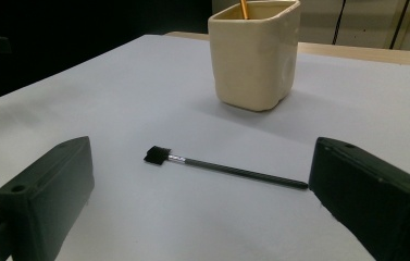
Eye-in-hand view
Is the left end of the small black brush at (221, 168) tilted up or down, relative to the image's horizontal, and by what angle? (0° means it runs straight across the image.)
12° up
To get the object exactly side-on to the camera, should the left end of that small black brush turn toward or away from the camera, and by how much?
turn it 18° toward the camera
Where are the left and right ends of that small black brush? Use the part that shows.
(145, 151) and (308, 187)
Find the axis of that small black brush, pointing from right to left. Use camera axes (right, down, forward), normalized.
(-0.92, -0.14, 0.37)
